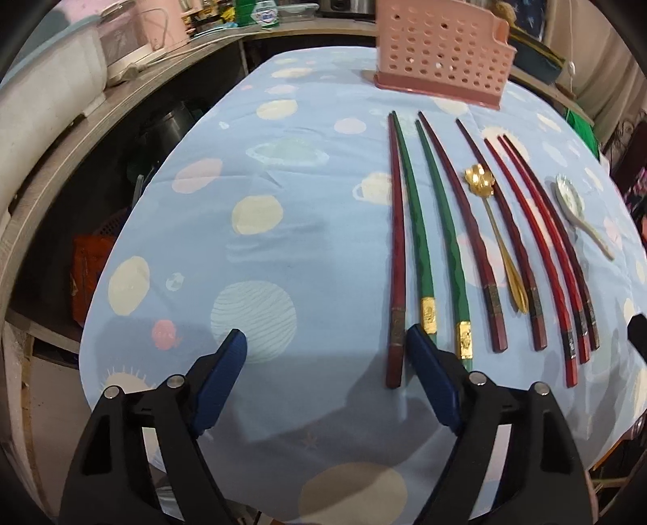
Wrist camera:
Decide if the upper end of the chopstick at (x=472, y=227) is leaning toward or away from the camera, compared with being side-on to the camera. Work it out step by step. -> Ends: upper (x=419, y=111); lower (x=500, y=352)
Axis, lower to upper (right, down, forward): (0.03, -0.88, 0.48)
Result: Away.
